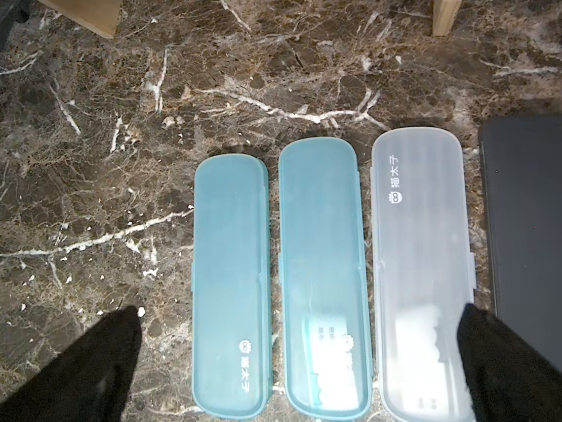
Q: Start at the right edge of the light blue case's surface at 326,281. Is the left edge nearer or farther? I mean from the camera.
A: Farther.
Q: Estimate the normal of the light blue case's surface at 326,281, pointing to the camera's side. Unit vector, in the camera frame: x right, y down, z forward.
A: x=-0.29, y=0.02, z=-0.96
